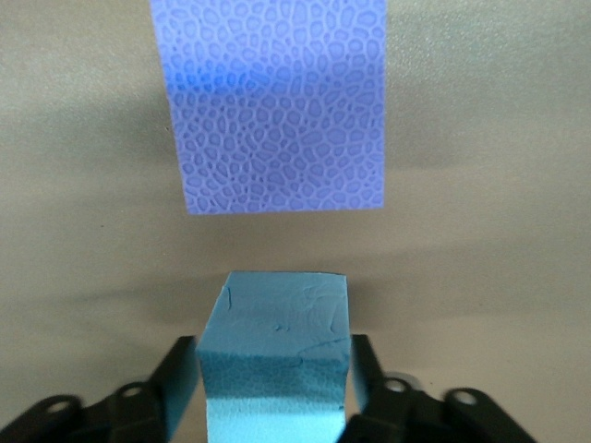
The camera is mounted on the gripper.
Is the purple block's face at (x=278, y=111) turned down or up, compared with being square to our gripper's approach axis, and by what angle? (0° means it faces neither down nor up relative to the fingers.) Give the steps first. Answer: Normal (right, down, forward): x=-0.09, y=0.38, z=-0.92
Fingers: x=0.00, y=-0.11, z=0.99
Result: 16° down
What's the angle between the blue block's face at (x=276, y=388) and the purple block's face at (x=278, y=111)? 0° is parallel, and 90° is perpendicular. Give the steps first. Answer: Normal (right, down, forward): x=-0.09, y=0.32, z=-0.94
Other normal: x=-0.09, y=0.38, z=-0.92
Result: 3°
